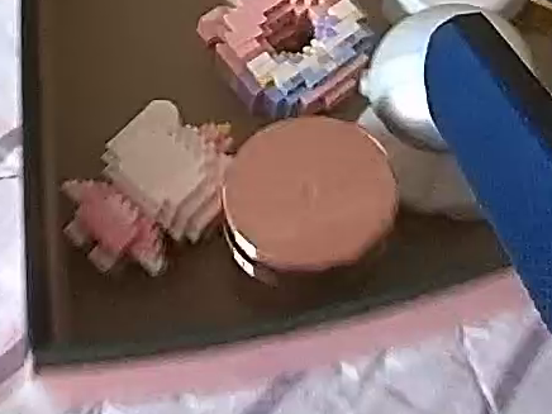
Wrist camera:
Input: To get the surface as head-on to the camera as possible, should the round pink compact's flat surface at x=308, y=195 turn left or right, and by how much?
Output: turn it left by 4°
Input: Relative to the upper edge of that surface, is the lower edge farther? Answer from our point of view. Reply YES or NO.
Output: NO
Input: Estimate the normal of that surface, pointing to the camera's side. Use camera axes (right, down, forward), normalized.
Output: x=0.04, y=-0.38, z=-0.92
